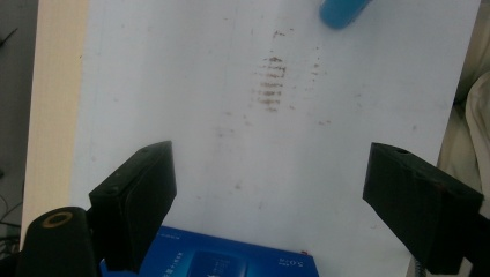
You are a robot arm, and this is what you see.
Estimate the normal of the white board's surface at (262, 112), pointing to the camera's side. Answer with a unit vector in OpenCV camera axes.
(-0.06, 0.11, -0.99)
